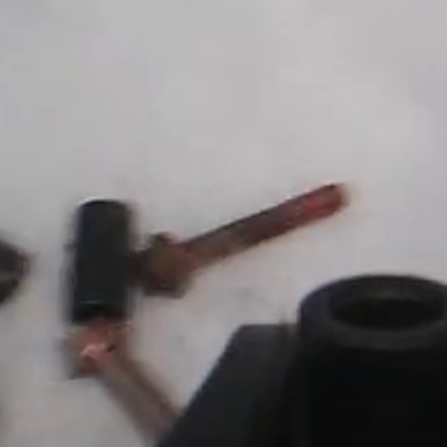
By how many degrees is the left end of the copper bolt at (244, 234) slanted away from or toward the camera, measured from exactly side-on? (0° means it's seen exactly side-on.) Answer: Toward by 30 degrees
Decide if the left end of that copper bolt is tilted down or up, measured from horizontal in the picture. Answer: Down
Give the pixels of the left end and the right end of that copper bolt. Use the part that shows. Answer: (138, 277) and (347, 194)
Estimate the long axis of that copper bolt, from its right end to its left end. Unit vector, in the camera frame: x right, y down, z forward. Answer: [-0.82, 0.31, -0.49]
